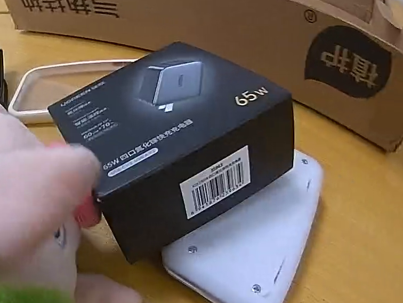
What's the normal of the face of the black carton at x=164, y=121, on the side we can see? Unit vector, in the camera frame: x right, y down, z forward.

(-0.03, -0.73, -0.69)

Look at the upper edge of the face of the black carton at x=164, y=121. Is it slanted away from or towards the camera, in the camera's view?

Away.

